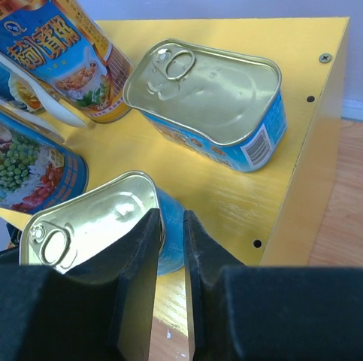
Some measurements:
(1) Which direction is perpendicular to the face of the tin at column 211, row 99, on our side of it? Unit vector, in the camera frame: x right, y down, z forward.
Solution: (-0.40, -0.37, -0.84)
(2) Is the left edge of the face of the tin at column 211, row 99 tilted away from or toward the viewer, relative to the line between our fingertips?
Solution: Away.
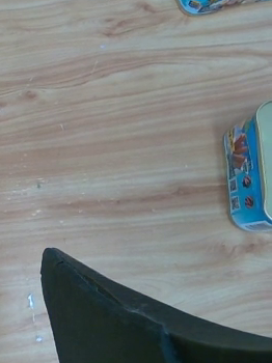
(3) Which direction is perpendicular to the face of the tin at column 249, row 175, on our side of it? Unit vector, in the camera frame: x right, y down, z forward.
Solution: (-0.94, -0.02, -0.34)
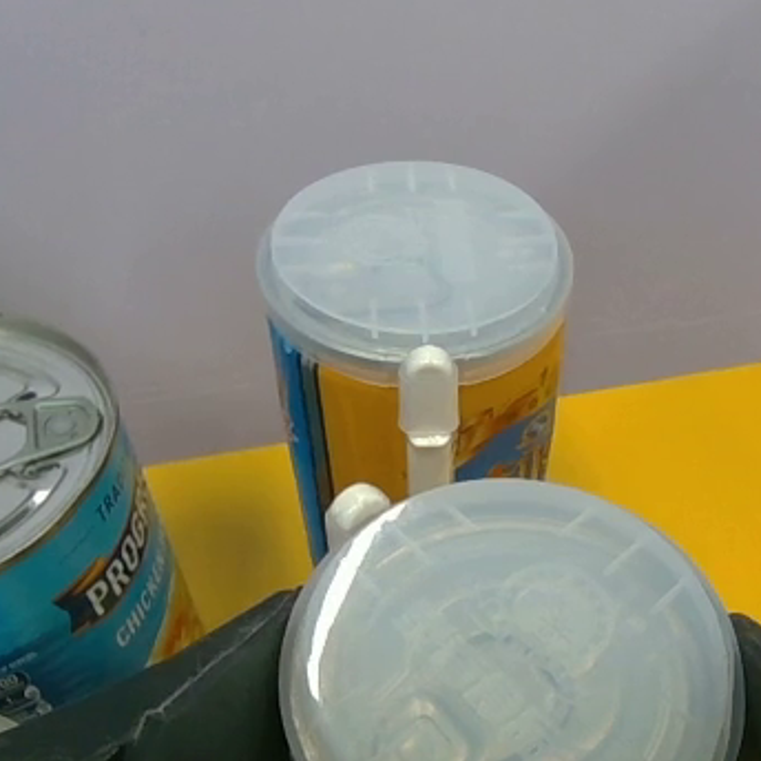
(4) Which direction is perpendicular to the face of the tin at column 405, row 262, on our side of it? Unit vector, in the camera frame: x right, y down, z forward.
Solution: (-0.05, -0.69, -0.72)
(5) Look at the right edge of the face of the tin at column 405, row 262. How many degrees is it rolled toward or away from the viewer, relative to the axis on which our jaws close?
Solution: 3° away.
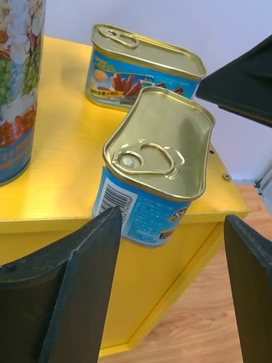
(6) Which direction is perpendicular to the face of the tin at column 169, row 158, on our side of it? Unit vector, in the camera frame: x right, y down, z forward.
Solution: (0.28, -0.68, -0.68)
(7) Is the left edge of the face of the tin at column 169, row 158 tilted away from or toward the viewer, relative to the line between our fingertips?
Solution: Toward.
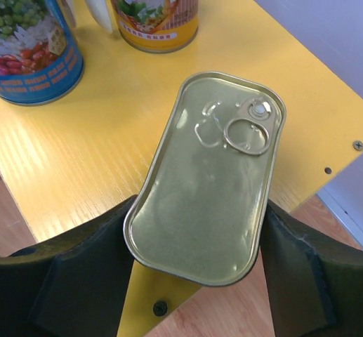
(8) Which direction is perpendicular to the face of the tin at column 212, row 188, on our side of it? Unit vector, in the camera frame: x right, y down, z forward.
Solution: (-0.03, -0.38, -0.92)
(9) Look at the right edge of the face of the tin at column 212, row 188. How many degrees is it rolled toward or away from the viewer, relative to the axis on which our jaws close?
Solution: 4° away.
